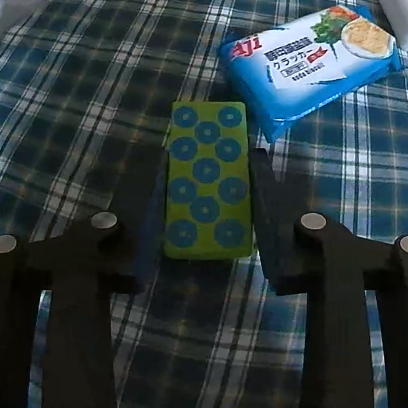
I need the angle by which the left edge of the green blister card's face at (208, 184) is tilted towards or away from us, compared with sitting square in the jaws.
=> 2 deg away
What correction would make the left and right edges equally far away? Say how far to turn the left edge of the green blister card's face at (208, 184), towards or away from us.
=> Turn it 1 deg towards us
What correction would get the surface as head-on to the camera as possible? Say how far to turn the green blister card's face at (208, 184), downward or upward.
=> Turn it 15 deg down
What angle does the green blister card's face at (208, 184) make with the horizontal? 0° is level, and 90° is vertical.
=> 5 deg
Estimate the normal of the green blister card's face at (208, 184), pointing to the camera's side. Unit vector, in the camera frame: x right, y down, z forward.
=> x=-0.03, y=-0.21, z=-0.98
